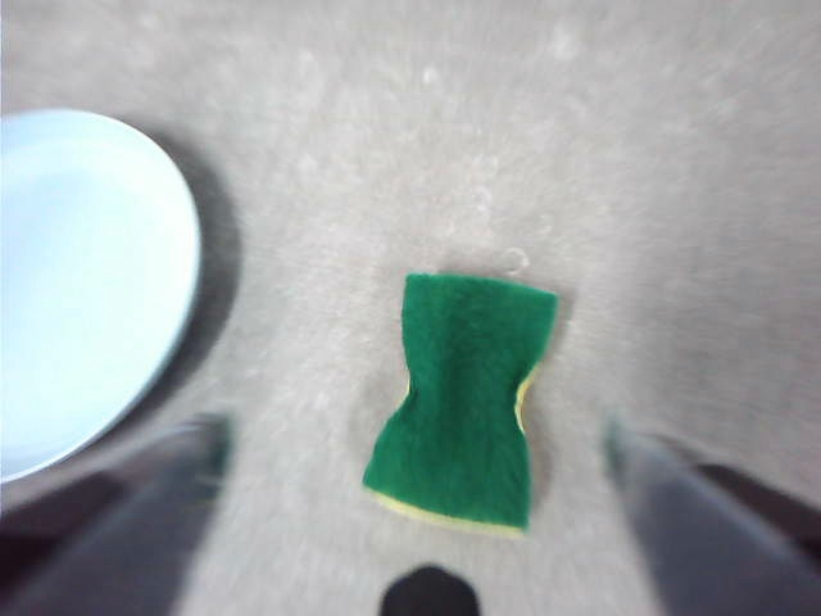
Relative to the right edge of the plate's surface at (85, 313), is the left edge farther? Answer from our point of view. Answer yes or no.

yes

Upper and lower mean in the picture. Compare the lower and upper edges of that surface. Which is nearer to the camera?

the lower edge

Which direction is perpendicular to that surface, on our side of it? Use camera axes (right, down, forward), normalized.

[-0.15, -0.32, -0.93]

